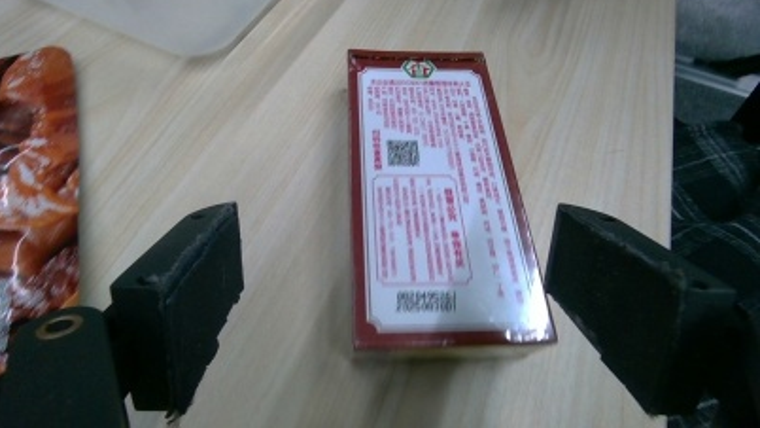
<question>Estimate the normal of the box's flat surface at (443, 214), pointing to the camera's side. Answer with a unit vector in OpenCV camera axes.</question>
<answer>x=0.09, y=-0.48, z=-0.88</answer>
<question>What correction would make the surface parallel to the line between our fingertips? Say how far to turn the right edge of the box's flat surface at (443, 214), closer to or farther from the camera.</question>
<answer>Turn it closer to the camera by 3 degrees</answer>
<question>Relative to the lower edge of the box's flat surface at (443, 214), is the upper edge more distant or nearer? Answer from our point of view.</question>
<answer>More distant</answer>
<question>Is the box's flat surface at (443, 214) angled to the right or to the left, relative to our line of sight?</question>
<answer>Right</answer>
